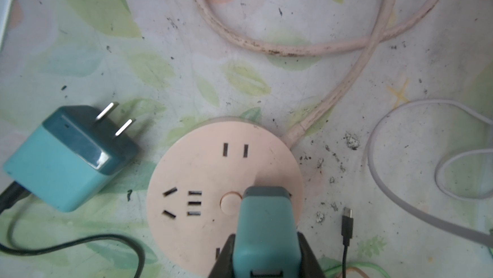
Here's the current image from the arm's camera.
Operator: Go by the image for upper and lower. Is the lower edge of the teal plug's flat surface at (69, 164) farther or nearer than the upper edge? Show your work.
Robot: Normal (right, down, forward): (0.09, 0.20, -0.98)
Result: farther
